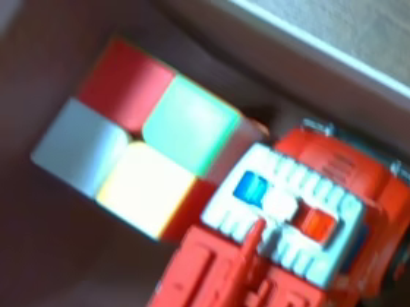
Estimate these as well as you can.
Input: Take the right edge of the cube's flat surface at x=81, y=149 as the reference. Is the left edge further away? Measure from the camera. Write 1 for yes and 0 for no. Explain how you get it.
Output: Normal (right, down, forward): [-0.45, -0.24, -0.86]
Result: 1
